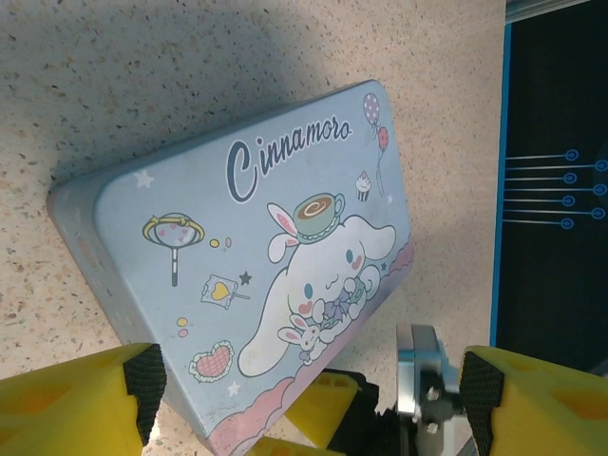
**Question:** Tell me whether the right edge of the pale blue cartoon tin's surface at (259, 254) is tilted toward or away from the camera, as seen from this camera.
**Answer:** Away from the camera

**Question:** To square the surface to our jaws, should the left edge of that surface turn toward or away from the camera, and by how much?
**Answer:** Turn it away from the camera by 47°

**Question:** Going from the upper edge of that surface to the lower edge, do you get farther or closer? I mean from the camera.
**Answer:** Farther

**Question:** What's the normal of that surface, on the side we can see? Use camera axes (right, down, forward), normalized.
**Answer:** [0.71, 0.08, -0.70]

